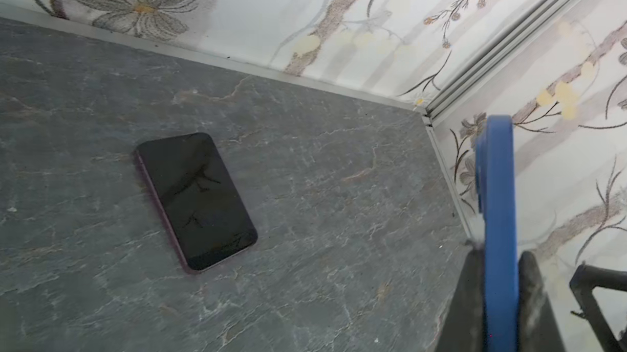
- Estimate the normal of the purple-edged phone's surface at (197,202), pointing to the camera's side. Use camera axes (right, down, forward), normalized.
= x=0.51, y=-0.45, z=-0.73
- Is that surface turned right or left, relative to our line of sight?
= right
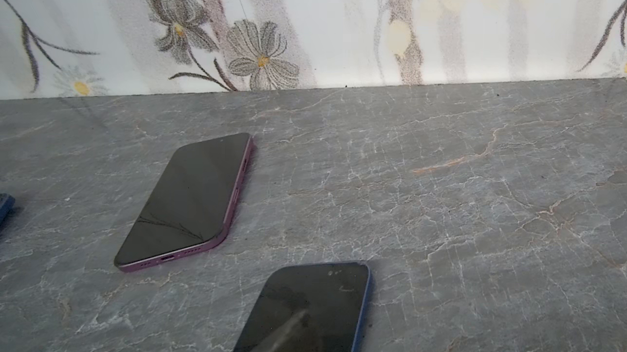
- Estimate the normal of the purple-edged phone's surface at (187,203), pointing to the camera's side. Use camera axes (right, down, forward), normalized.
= x=-0.32, y=-0.74, z=-0.59
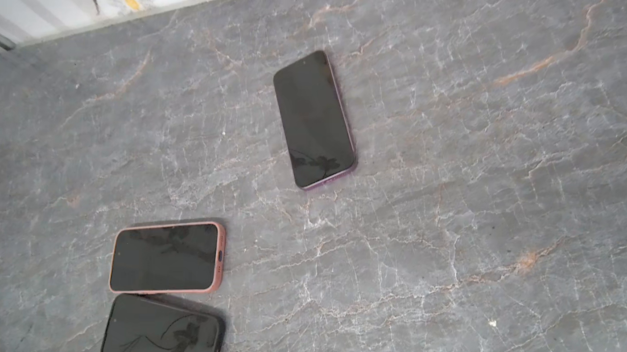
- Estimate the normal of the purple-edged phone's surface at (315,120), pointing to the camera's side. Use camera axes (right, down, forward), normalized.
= x=-0.44, y=-0.38, z=-0.82
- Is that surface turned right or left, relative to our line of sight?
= left
